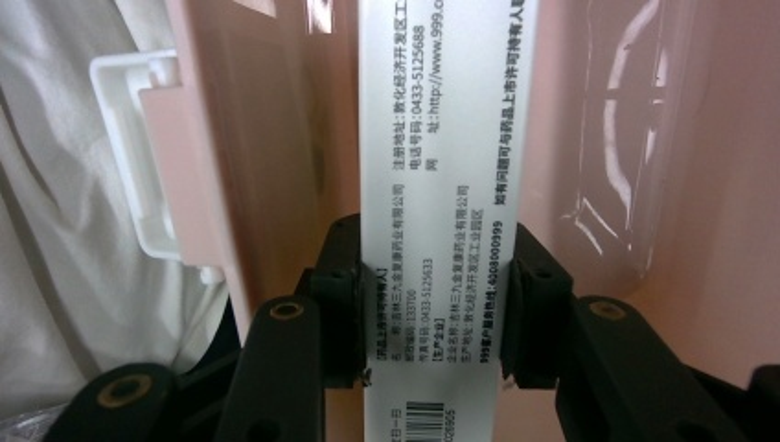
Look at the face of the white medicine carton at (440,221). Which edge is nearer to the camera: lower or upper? Upper
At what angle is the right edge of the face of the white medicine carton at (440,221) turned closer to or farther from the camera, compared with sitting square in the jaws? 1° closer
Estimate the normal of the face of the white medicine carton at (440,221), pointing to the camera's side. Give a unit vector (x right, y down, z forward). x=-0.02, y=0.29, z=-0.96
